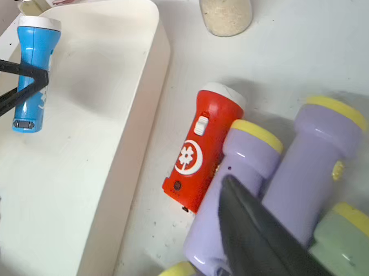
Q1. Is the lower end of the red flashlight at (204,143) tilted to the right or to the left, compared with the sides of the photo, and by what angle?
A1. 21 deg left

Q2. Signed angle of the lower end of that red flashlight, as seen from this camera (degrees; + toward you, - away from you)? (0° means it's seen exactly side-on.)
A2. 7

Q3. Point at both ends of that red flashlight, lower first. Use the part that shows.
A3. (180,205) and (225,85)

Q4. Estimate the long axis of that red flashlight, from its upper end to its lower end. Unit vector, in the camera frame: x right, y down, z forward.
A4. [-0.43, 0.90, -0.11]

